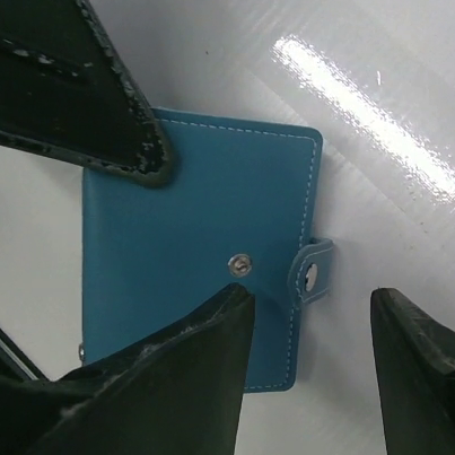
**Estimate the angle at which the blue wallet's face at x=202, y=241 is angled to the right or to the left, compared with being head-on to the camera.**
to the right by 3°

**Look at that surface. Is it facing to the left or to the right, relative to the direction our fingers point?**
to the right

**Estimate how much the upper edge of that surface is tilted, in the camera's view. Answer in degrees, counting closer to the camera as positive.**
12

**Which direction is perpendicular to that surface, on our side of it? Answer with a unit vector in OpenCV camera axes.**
x=0.10, y=0.19, z=-0.98

